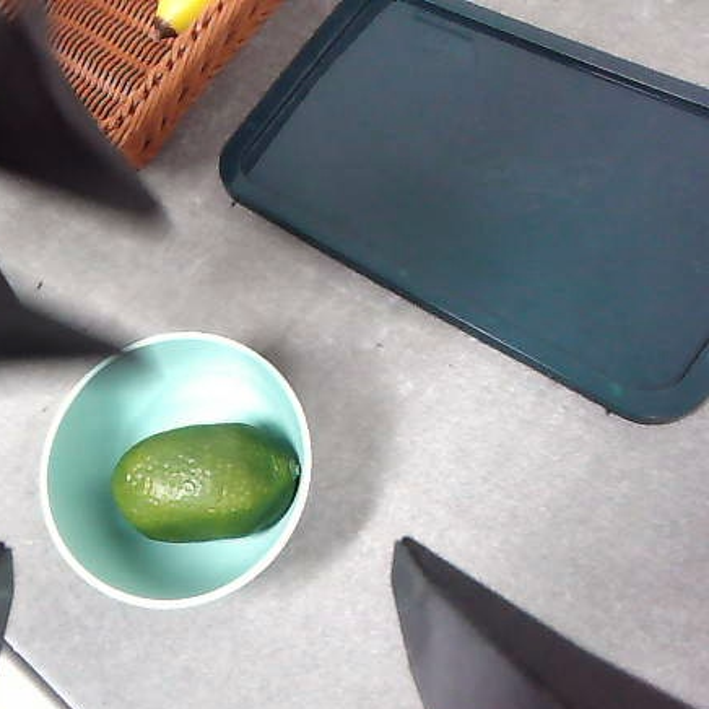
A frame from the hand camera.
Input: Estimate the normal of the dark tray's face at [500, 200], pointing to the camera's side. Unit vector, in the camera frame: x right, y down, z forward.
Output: [-0.07, -0.38, -0.92]
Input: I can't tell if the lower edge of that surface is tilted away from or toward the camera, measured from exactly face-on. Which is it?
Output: toward
